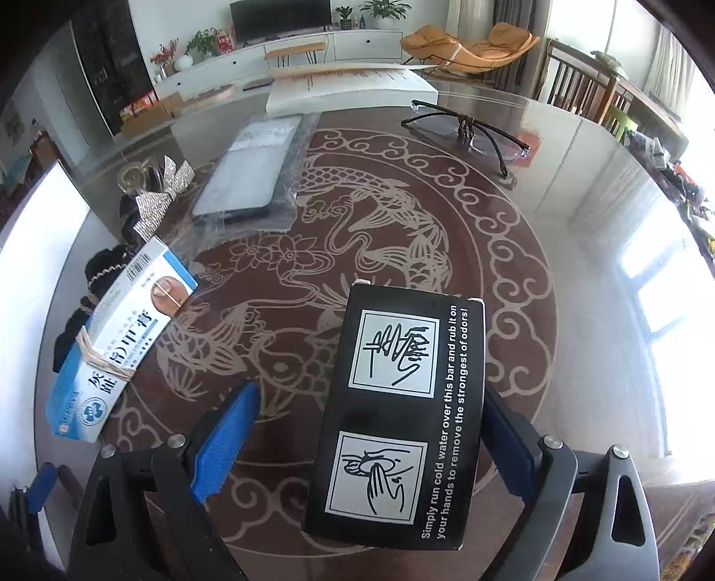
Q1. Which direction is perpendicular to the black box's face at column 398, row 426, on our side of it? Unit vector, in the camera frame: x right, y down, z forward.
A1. x=-0.04, y=-0.50, z=-0.86

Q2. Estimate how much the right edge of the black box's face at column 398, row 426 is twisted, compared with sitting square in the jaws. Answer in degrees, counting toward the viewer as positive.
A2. 2

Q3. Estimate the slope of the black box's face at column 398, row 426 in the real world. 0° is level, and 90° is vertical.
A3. 0 deg.

